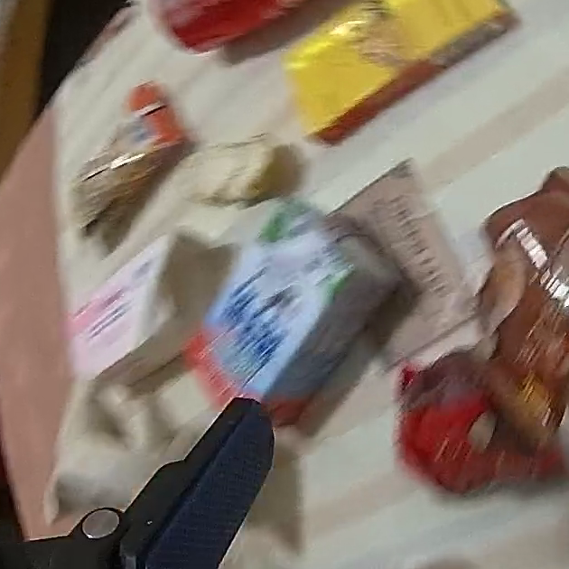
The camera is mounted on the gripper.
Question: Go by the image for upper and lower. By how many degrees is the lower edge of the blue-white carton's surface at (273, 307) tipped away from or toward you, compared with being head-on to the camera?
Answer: 7° toward

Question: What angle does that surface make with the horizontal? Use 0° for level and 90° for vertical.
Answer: 1°

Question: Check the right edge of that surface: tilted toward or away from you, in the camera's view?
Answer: toward

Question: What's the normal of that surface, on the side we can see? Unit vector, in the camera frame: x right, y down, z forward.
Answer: [-0.64, -0.13, -0.76]

